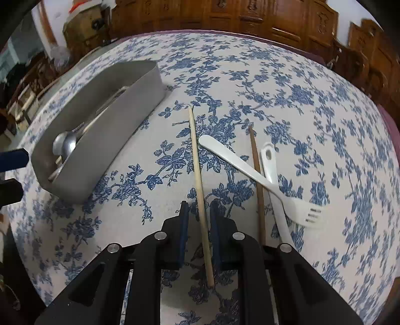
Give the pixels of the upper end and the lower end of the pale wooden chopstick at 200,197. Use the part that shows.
190,107 and 210,286
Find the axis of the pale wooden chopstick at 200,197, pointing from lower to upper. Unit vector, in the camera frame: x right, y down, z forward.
[-0.11, -0.87, 0.47]
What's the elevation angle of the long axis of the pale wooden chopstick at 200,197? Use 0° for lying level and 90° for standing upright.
1 degree.
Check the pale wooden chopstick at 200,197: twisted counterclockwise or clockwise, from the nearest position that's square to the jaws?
CCW.
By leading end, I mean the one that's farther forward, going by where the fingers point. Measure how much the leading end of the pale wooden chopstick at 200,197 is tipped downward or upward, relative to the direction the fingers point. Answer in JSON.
{"direction": "up", "degrees": 49}
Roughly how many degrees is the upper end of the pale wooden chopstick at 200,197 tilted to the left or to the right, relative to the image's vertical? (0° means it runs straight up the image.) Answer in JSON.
{"direction": "left", "degrees": 6}
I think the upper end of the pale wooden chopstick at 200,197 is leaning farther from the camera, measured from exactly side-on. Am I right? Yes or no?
Yes.
